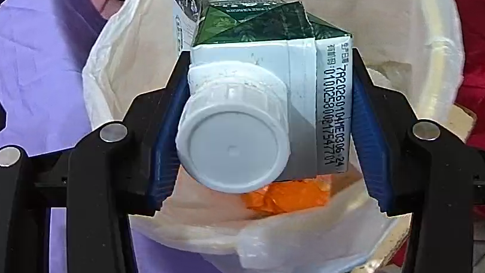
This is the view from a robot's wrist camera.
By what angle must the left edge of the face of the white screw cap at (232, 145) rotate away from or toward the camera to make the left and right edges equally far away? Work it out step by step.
Normal (right, down, forward): [-0.04, 0.49, -0.87]
Result: Turn it 4° toward the camera

